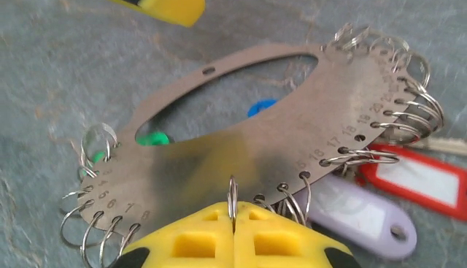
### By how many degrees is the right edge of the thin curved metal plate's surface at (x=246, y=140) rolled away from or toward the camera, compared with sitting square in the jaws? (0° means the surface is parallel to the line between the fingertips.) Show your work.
Normal (right, down, forward): x=-0.26, y=-0.74, z=-0.62
Line between the fingertips: x=1.00, y=0.00, z=-0.01
Result: toward the camera by 14 degrees

